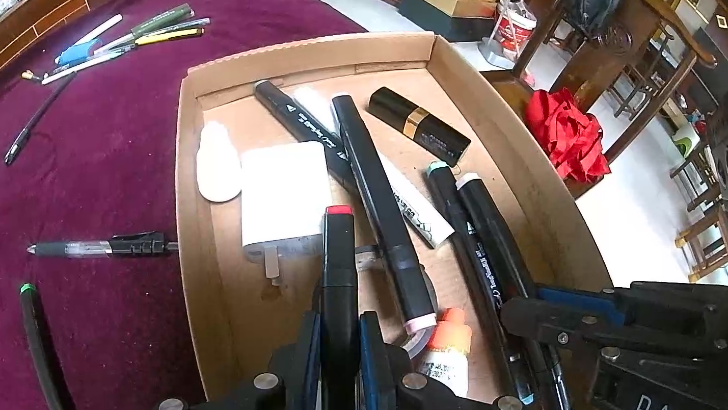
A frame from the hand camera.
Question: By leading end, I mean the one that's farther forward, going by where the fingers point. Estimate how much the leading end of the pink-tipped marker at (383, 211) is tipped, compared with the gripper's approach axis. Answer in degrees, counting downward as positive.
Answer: -48

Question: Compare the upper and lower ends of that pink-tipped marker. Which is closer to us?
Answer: lower

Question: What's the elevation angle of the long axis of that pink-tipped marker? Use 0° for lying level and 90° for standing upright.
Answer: 3°

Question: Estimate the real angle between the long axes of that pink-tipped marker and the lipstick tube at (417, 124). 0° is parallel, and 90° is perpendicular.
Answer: 34°

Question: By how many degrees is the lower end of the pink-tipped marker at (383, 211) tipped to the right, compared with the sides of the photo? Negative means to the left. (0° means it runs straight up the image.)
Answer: 20

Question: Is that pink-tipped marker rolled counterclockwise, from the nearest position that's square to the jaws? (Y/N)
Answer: Y

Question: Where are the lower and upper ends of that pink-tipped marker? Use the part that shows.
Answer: (424, 329) and (337, 96)

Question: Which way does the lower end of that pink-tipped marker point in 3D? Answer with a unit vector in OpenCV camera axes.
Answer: (0.28, 0.82, -0.51)

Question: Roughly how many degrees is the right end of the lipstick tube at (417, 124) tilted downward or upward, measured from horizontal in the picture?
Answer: 34° down

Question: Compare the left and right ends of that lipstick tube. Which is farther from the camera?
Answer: left

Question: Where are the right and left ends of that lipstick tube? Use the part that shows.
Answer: (462, 156) and (371, 94)

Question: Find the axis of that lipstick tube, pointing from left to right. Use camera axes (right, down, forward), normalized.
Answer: (0.76, 0.60, -0.24)

